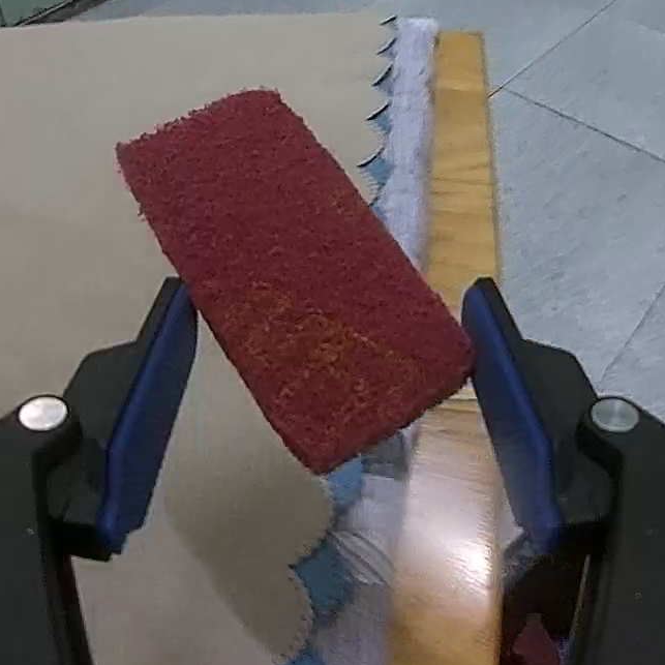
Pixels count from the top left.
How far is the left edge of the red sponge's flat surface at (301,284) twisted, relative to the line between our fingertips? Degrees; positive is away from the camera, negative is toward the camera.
1

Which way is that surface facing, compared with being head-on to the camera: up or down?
up

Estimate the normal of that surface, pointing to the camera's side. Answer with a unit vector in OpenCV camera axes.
x=-0.02, y=-0.37, z=-0.93

